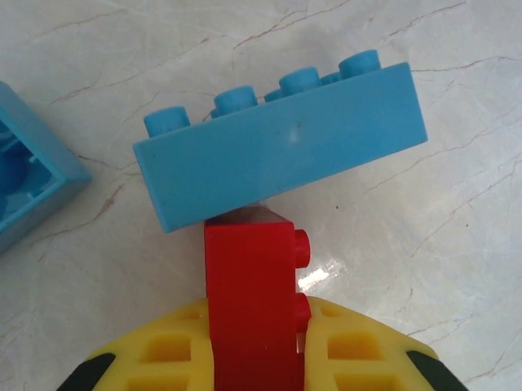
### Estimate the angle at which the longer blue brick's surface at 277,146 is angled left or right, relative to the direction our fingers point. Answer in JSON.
{"direction": "right", "degrees": 12}

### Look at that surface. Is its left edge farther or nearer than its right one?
Nearer

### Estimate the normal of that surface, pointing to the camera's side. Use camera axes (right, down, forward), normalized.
x=0.20, y=0.04, z=-0.98

